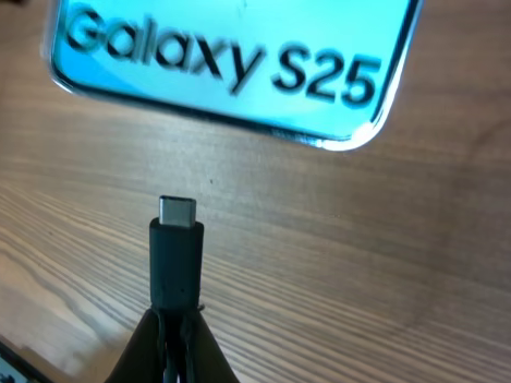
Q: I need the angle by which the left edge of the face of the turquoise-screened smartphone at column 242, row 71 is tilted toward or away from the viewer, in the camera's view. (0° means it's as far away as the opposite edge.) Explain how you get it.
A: Normal (right, down, forward): x=0.05, y=0.10, z=-0.99
Result: Toward the viewer by 1 deg
